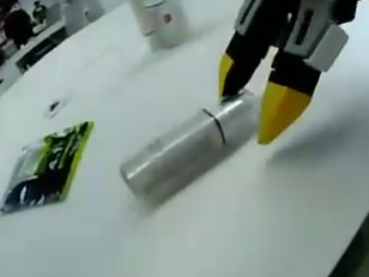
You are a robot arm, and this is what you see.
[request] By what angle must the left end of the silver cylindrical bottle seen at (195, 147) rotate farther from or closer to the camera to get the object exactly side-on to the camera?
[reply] turn it farther from the camera by 10 degrees
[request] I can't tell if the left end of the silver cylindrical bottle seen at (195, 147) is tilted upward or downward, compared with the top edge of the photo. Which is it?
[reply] down
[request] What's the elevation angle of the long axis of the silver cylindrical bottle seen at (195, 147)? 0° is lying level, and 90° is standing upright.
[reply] 2 degrees
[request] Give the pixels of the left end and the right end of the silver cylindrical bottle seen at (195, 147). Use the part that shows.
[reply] (133, 193) and (259, 104)
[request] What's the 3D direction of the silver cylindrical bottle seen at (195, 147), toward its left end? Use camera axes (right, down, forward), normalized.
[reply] (-0.81, 0.56, -0.15)
